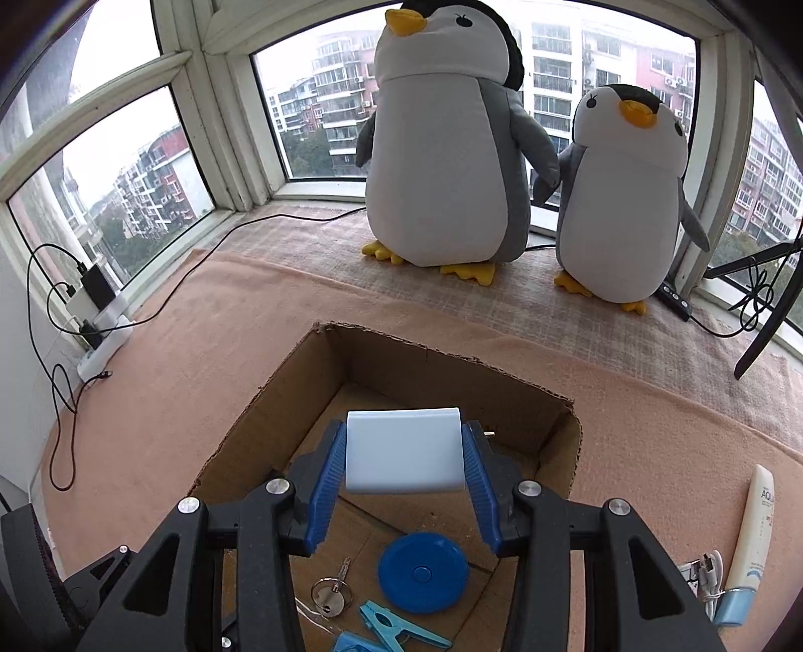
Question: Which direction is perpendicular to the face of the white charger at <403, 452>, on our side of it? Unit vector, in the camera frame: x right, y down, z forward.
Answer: (-0.03, -0.50, -0.87)

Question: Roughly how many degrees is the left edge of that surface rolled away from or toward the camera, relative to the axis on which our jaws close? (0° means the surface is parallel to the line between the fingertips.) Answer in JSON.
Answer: {"direction": "away", "degrees": 2}

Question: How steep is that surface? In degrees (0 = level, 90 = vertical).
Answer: 13°.

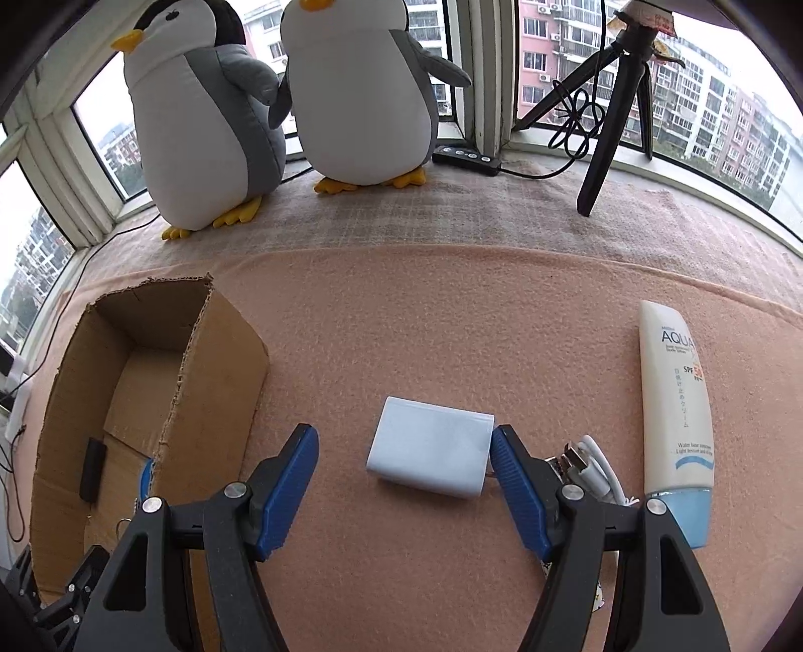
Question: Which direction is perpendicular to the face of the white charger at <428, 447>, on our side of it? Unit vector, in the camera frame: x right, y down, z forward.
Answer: (-0.14, -0.54, -0.83)

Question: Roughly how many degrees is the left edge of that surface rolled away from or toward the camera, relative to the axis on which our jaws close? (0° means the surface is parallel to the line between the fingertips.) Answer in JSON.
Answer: {"direction": "away", "degrees": 8}

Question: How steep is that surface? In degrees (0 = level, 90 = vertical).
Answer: 2°.

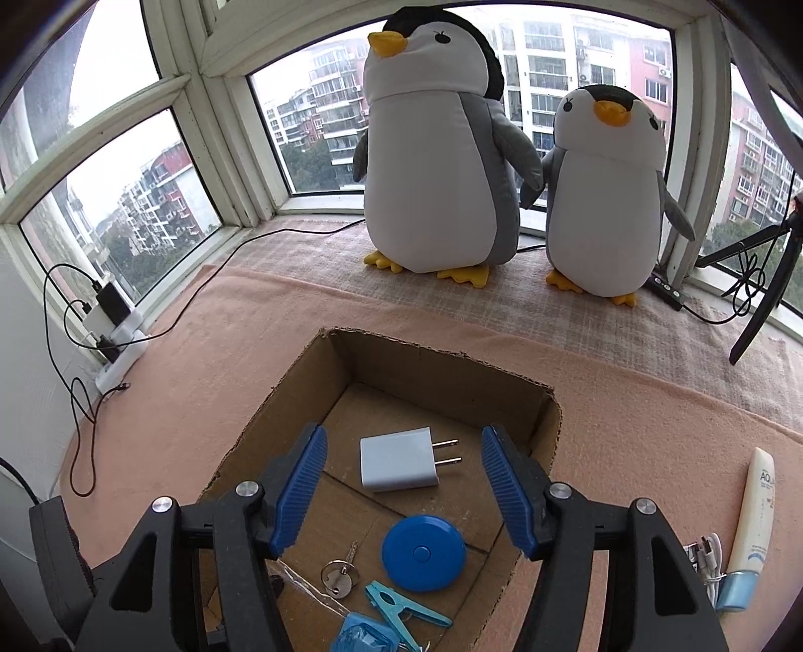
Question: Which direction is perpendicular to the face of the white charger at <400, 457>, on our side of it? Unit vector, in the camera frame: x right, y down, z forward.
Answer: (-0.20, -0.65, -0.73)

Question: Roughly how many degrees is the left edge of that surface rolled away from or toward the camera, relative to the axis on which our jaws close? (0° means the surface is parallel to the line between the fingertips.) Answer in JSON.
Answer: {"direction": "away", "degrees": 11}

